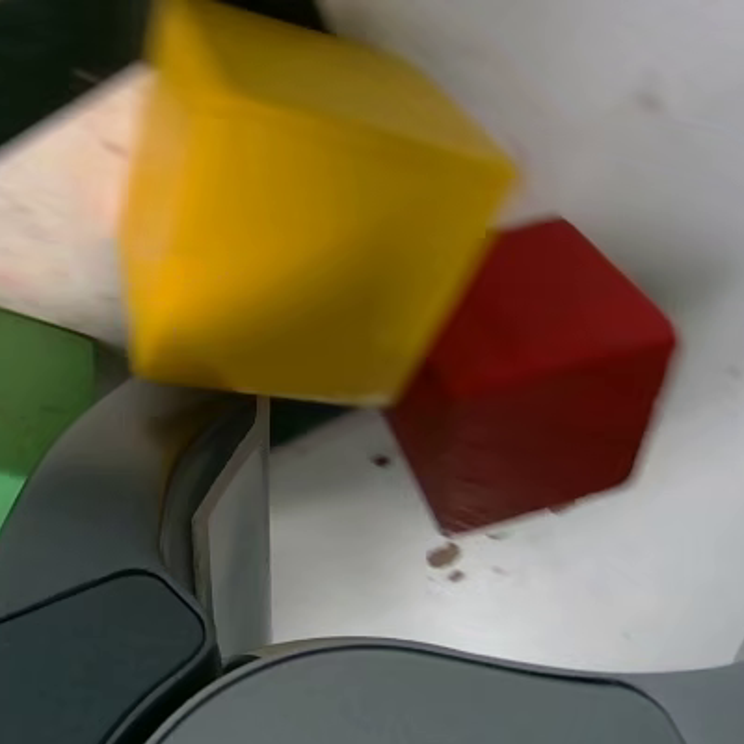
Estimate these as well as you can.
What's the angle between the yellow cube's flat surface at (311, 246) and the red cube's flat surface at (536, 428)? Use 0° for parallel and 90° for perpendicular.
2 degrees

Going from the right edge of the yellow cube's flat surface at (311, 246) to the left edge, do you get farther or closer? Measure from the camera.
closer

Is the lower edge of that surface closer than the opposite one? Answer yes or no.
no

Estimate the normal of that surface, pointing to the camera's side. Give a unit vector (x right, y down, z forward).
x=0.31, y=0.63, z=-0.71

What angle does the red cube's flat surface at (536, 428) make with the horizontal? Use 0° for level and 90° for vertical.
1 degree

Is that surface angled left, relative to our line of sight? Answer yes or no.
no

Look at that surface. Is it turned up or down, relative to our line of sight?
down

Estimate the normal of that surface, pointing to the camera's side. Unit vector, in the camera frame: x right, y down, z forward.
x=0.34, y=0.62, z=-0.71

